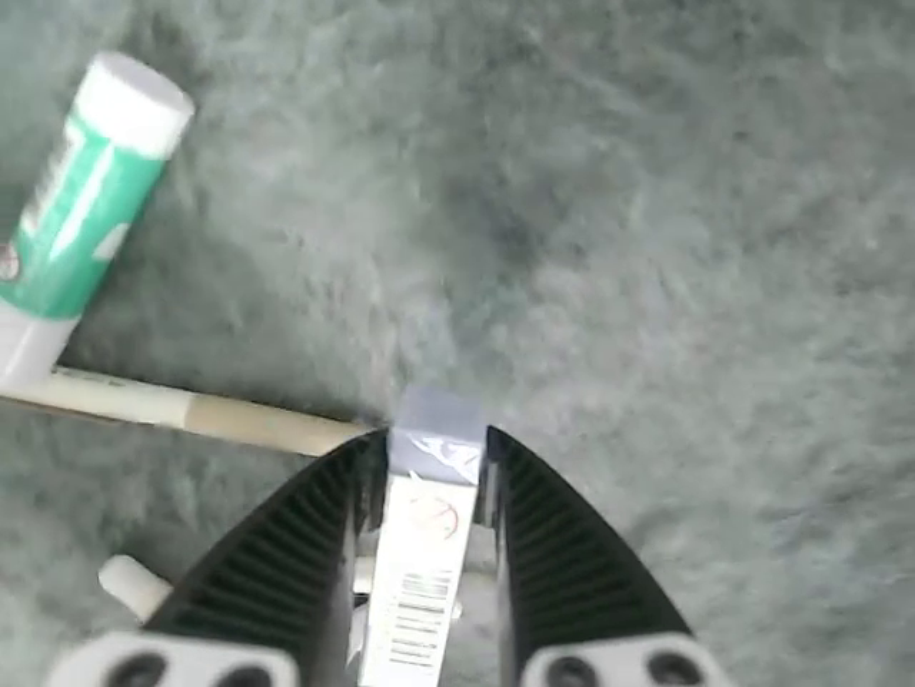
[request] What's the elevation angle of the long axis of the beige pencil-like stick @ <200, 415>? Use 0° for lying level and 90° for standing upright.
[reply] 1°.
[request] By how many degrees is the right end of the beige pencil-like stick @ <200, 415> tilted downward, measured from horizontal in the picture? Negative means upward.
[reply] 11
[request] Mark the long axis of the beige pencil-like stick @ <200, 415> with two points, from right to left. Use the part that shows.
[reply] <364, 445> and <4, 378>
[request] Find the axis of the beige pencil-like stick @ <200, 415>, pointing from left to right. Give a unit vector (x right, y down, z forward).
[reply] [0.98, 0.20, 0.08]
